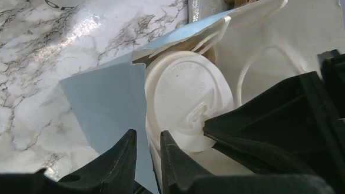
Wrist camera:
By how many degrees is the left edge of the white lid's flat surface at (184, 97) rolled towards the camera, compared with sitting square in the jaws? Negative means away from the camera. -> 27
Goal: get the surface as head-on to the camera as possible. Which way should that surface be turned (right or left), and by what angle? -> turn it 33 deg left
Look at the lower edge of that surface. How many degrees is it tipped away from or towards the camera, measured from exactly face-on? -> 3 deg towards the camera
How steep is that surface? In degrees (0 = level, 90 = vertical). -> 5 deg
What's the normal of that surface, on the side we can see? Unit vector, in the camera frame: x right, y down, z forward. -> [0.50, -0.05, -0.86]
